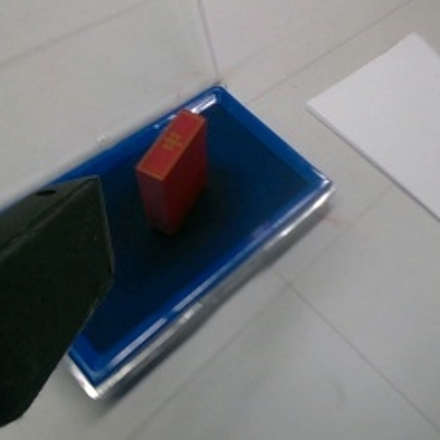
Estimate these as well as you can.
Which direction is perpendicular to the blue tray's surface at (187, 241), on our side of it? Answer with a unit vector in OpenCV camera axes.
[0.02, -0.49, -0.87]
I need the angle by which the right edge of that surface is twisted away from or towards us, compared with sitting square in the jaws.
Away by 9°.
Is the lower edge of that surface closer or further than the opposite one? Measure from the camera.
Closer.
